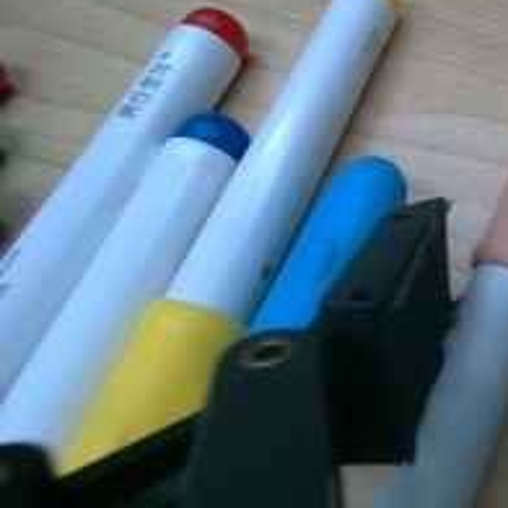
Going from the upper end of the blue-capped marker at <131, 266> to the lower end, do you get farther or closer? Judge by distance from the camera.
Closer.
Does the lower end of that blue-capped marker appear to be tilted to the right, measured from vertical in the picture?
No.
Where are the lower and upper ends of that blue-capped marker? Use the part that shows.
<18, 457> and <220, 114>
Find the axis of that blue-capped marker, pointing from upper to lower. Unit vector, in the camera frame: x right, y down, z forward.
[-0.36, 0.89, -0.27]
